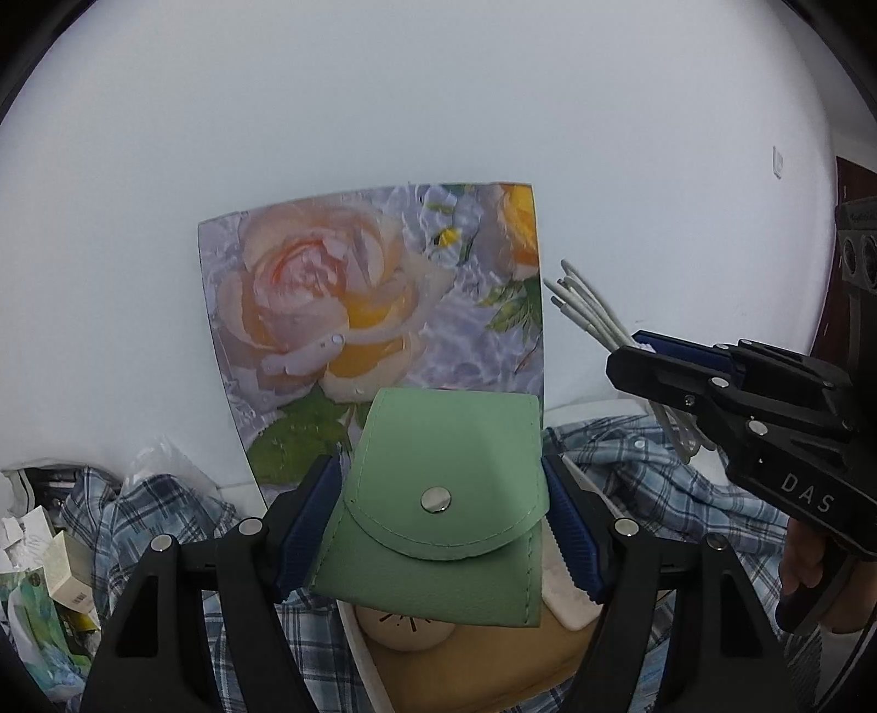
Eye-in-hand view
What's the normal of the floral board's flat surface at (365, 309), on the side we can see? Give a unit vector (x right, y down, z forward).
x=0.26, y=0.22, z=-0.94
